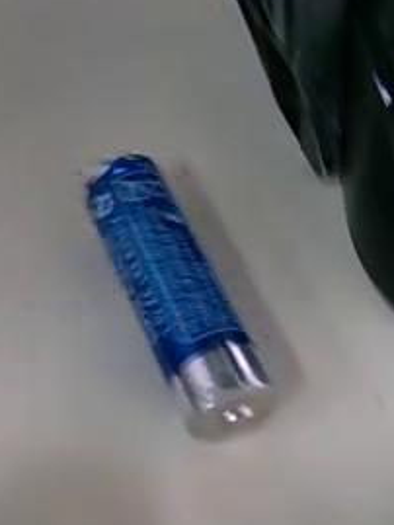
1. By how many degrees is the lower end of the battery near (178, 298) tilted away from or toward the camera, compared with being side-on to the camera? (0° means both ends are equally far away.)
Toward the camera by 34°
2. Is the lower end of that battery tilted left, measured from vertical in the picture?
No
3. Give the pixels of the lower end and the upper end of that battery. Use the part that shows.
(243, 430) and (110, 159)
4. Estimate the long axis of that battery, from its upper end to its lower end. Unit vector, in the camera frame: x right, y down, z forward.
x=0.39, y=0.73, z=-0.56
